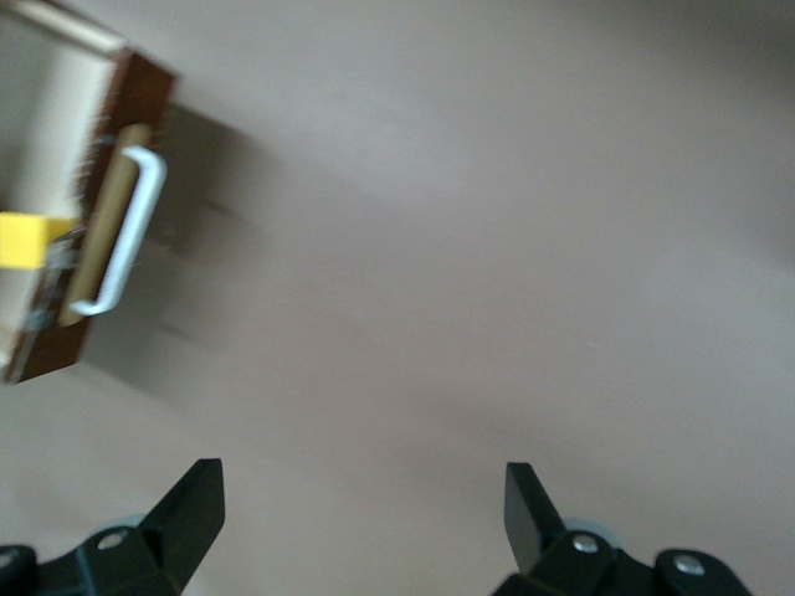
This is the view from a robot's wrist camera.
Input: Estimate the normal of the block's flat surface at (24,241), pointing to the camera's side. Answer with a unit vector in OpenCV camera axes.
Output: (-0.15, 0.09, -0.98)
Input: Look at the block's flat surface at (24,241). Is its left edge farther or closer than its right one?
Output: Farther
